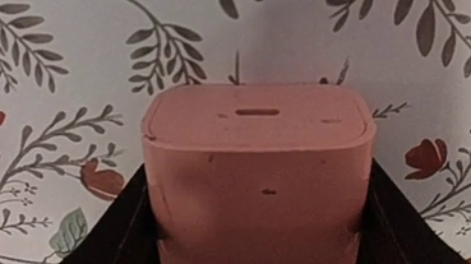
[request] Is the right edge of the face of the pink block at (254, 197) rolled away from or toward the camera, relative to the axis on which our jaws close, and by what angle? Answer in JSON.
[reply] {"direction": "away", "degrees": 1}
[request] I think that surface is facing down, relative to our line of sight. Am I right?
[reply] Yes.
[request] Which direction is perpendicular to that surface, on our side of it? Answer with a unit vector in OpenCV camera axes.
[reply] [-0.03, 0.52, -0.86]
